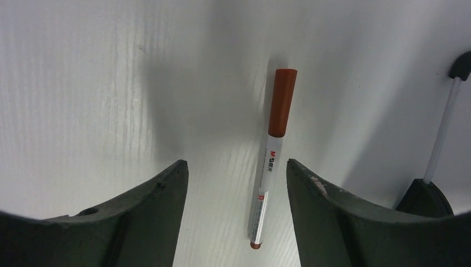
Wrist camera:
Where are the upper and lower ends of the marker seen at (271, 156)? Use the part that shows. (287, 68) and (253, 248)
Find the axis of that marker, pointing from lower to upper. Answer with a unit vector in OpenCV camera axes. x=0.10, y=-0.89, z=-0.44
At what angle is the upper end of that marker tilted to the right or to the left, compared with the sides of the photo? 11 degrees to the right
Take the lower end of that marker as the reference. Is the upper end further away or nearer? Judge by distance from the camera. nearer
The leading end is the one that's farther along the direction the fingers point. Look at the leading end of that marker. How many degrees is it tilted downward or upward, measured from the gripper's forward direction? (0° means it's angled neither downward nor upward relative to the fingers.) 66 degrees upward
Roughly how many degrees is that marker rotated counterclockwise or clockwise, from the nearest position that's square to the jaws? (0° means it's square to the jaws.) 7 degrees clockwise
